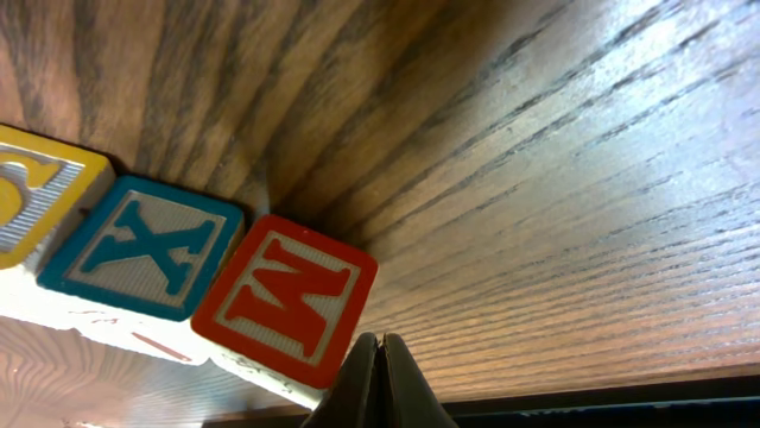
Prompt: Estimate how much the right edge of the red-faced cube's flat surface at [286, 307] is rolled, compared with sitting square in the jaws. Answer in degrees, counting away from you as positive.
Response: 14

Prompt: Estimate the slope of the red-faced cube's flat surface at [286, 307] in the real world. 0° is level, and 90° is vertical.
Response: 84 degrees

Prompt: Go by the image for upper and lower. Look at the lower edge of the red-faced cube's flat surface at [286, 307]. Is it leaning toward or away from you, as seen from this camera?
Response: toward

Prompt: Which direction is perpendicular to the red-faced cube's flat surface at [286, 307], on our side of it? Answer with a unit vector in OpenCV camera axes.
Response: [0.25, -0.49, -0.83]

